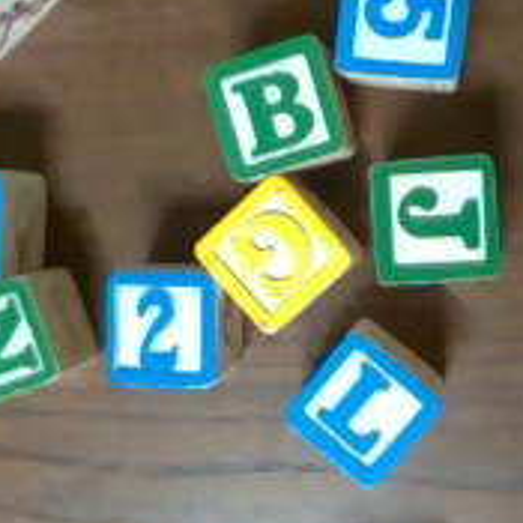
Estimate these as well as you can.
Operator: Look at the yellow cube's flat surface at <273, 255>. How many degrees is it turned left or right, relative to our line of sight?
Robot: 11° left
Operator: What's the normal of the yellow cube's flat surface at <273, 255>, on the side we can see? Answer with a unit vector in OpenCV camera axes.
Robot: [-0.21, 0.07, -0.98]
